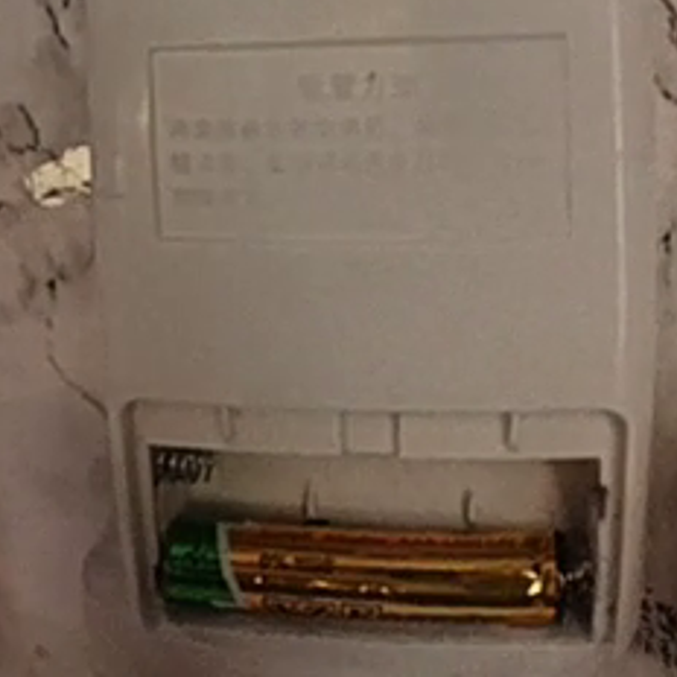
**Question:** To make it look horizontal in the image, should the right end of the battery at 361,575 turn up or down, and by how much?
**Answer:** turn it 2° up

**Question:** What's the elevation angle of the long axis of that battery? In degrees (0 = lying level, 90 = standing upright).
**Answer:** 2°

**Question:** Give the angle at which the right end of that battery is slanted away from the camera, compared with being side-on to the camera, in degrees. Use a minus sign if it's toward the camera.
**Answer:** -7

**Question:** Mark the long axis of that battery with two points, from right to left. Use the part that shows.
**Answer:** 562,576 and 160,559

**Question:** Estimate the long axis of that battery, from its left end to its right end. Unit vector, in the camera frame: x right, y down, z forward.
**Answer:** (0.99, 0.02, -0.15)

